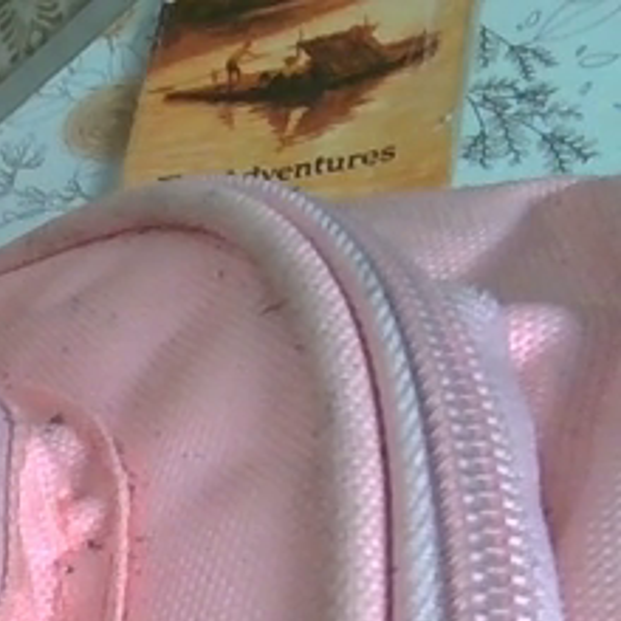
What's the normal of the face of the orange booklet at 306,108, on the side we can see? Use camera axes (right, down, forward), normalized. (-0.14, -0.60, -0.79)
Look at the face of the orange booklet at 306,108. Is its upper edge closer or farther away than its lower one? farther away
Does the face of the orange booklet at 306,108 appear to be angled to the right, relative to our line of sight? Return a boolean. false
